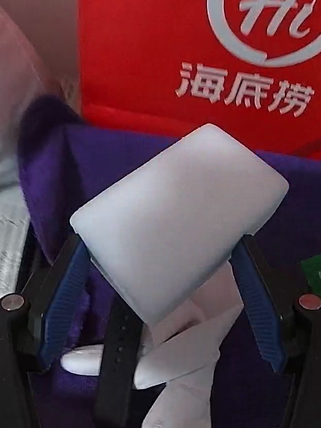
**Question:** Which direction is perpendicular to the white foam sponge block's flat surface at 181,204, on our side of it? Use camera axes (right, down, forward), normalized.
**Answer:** (0.06, -0.43, -0.90)

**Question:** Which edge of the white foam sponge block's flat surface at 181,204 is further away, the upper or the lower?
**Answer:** upper

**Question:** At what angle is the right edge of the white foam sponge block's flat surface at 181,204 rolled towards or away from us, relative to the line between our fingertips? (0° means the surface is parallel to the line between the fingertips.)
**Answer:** 3 degrees away

